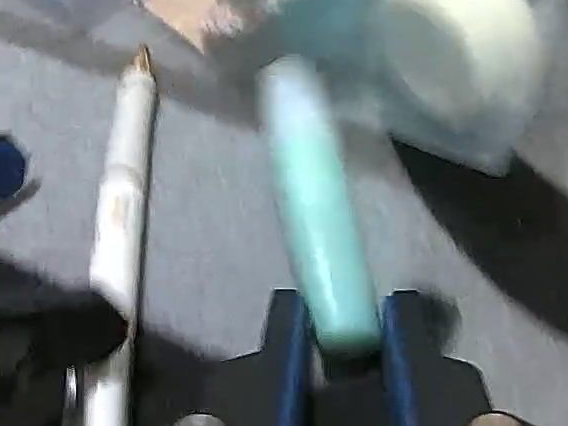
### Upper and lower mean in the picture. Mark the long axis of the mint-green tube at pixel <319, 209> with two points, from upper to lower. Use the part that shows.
<286, 58> and <353, 359>

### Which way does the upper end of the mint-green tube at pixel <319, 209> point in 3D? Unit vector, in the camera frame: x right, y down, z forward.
[-0.16, -0.87, 0.47]

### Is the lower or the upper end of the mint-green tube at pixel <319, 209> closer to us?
Lower.

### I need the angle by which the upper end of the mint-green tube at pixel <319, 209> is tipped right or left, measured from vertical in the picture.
12° left.

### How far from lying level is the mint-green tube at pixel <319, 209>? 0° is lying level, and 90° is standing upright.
5°.

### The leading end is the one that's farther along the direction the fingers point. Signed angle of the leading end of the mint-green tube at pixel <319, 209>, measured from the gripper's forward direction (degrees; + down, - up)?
-43

